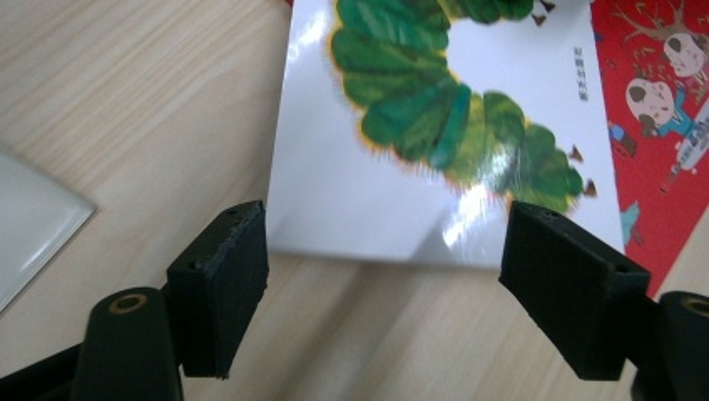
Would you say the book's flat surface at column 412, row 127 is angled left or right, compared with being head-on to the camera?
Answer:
right
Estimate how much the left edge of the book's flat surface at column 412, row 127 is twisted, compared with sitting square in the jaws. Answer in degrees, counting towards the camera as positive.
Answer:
11
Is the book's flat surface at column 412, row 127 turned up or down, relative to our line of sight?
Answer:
up
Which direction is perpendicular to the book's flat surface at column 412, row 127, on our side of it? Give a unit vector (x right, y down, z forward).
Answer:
(0.18, -0.19, -0.96)
